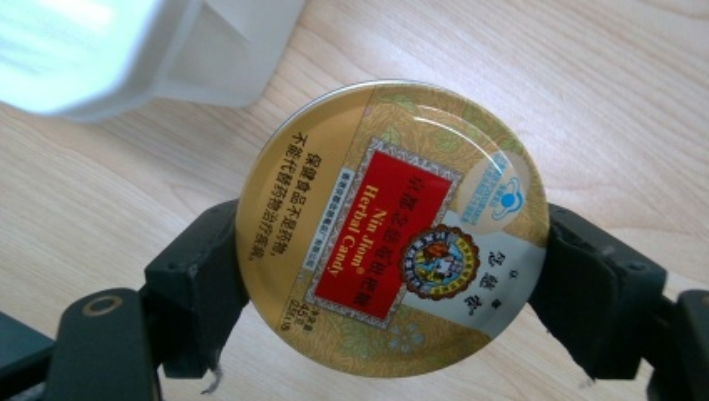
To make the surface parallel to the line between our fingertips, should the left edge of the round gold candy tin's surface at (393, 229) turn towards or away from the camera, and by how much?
0°
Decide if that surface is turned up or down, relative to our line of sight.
down
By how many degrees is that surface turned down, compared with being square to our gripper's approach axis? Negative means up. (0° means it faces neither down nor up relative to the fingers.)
-4
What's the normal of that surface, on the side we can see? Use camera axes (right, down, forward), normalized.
(0.00, 0.25, -0.97)
